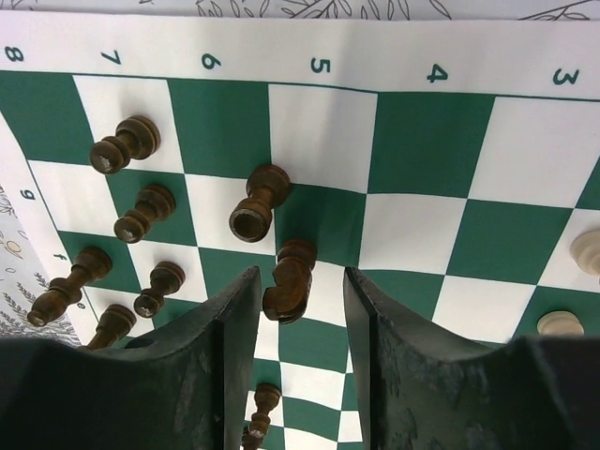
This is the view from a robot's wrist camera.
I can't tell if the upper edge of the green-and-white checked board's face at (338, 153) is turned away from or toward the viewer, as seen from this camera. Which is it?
toward the viewer
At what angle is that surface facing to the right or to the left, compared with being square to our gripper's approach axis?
10 degrees to the left
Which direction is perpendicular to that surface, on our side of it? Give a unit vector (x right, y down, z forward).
(-0.17, 0.54, -0.82)
